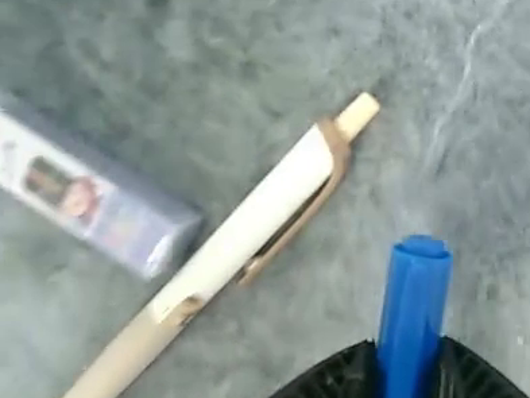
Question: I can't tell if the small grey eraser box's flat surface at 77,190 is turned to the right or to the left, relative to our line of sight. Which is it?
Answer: left

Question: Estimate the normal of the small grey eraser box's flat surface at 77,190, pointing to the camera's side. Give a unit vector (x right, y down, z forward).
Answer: (-0.36, 0.11, -0.93)

